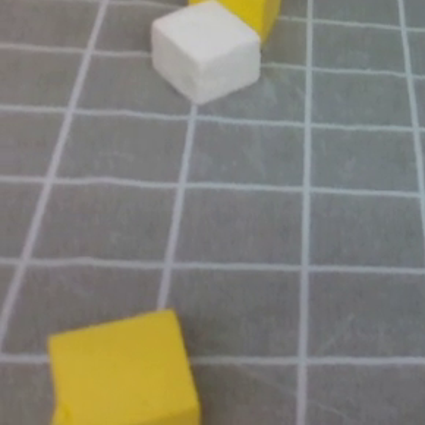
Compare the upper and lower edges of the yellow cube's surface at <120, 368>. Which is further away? Upper
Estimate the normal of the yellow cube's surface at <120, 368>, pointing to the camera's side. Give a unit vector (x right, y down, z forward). [0.02, -0.65, -0.76]
